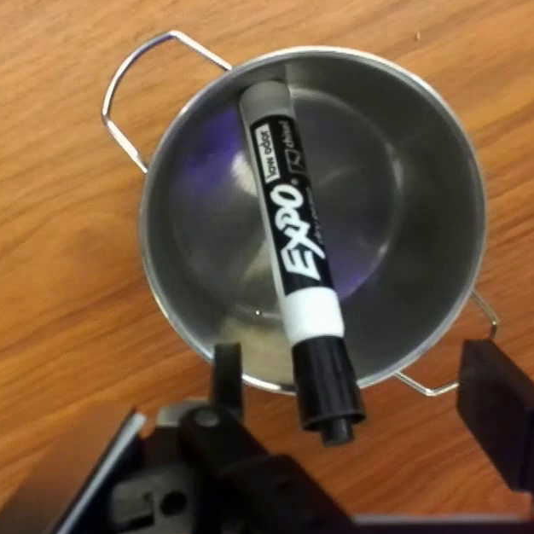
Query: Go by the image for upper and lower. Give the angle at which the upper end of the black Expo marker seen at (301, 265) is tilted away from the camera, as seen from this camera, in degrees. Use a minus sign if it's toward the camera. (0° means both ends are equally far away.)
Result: 19
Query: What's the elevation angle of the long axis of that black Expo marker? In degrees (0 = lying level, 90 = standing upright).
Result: 29 deg
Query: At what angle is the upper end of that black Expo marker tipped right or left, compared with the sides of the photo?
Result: Left by 12 deg
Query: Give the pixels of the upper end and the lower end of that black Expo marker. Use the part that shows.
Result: (263, 82) and (338, 444)
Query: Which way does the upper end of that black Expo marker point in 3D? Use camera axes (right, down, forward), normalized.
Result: [-0.18, -0.93, 0.31]
